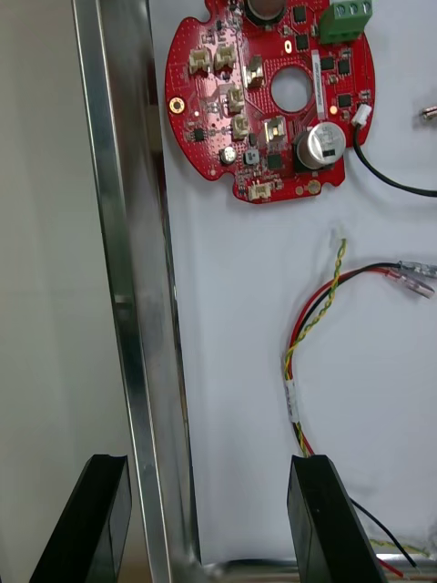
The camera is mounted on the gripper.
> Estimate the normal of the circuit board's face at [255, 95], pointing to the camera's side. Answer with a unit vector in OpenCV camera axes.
[0.11, 0.17, -0.98]
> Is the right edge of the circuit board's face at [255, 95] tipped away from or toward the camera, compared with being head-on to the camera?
away
